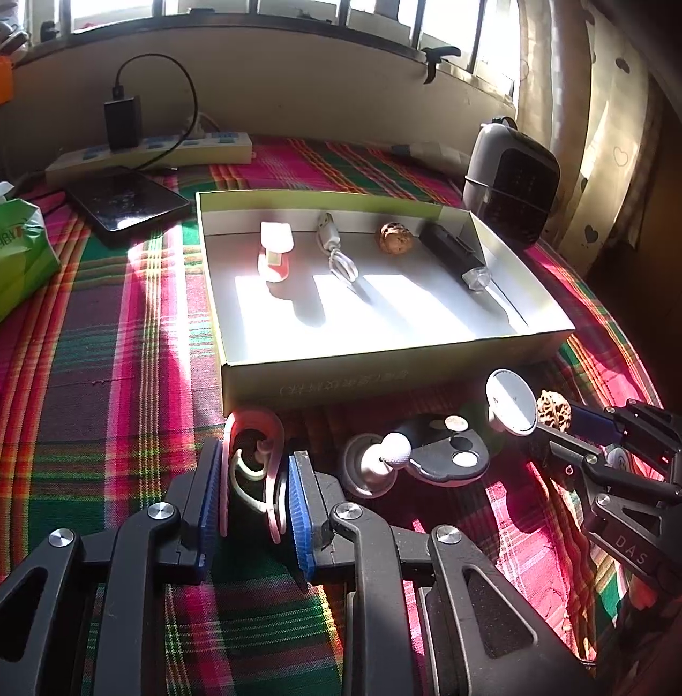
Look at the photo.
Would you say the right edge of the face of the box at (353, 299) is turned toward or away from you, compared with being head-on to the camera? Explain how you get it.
Normal (right, down, forward): (0.26, -0.63, -0.73)
Result: Away from me.
